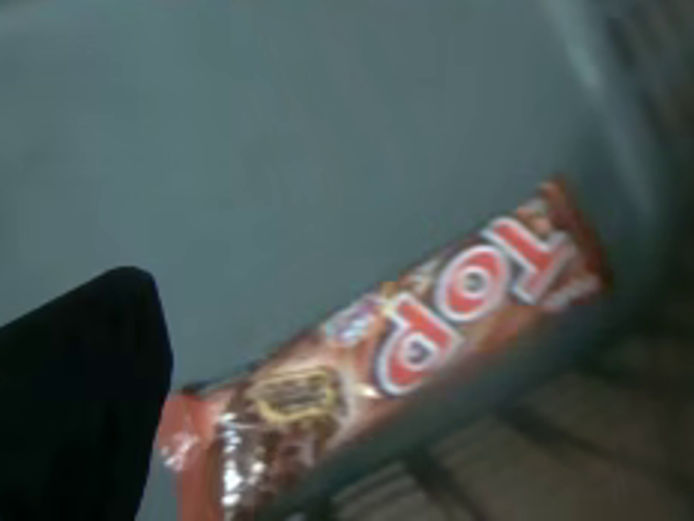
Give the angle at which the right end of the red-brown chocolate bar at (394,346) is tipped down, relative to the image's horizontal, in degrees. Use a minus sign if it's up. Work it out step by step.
Ends: right (585,223); left (169,491)
Result: -33

